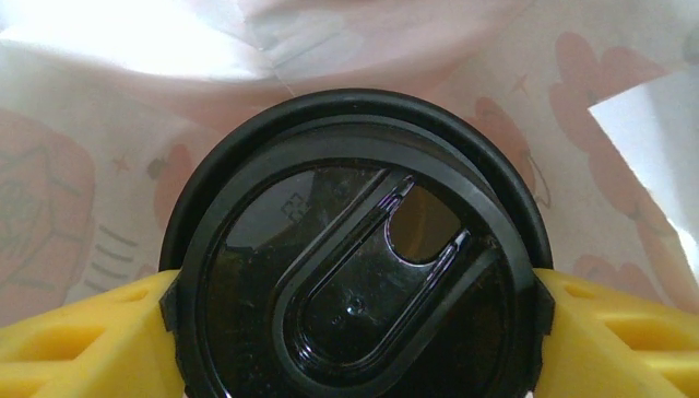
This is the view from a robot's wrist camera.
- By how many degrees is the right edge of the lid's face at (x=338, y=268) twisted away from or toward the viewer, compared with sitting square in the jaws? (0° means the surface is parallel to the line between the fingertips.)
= away by 1°
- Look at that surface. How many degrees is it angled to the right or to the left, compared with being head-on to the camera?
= left by 1°
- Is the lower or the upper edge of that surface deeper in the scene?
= lower
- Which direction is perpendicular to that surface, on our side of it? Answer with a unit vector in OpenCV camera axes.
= (0.00, 0.12, -0.99)
